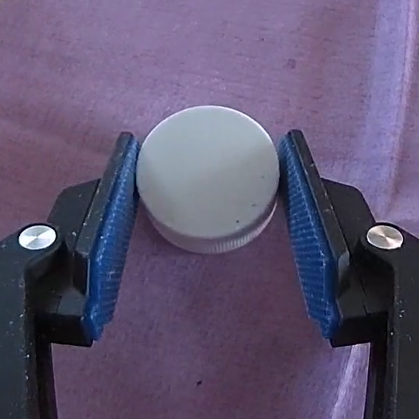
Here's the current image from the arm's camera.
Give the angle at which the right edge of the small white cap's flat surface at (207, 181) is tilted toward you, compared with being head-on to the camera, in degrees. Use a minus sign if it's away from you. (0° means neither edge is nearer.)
2
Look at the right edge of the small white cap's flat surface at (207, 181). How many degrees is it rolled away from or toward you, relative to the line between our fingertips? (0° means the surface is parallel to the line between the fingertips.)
3° toward
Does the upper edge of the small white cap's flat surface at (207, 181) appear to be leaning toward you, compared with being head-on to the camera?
no
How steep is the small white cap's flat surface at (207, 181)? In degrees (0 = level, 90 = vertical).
6°
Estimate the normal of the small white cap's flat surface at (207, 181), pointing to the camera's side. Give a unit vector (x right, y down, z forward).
x=-0.03, y=-0.22, z=-0.97
